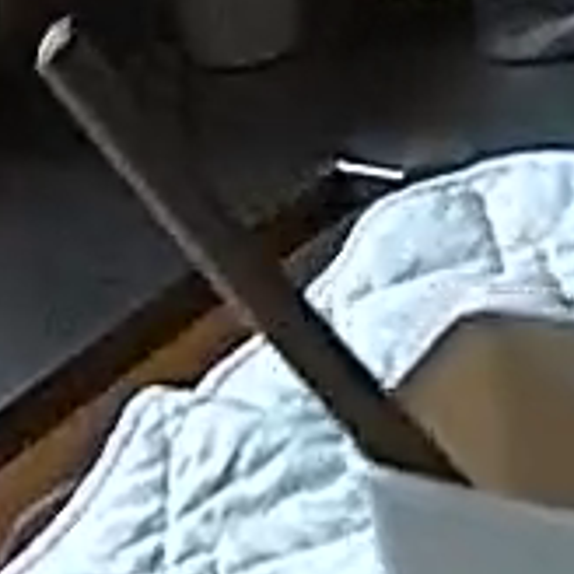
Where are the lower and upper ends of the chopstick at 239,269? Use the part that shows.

449,495 and 36,39

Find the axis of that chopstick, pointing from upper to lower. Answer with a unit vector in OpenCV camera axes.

(0.62, 0.66, 0.42)

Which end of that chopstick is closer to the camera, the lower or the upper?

Upper

